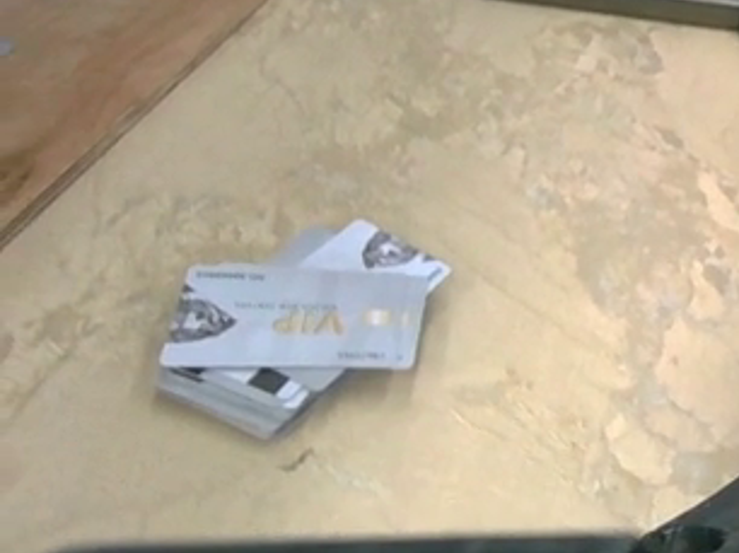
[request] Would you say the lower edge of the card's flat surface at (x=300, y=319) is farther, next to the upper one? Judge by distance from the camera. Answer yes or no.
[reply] No
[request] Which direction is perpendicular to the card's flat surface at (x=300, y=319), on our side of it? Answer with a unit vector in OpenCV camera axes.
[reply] x=-0.01, y=-0.59, z=-0.81
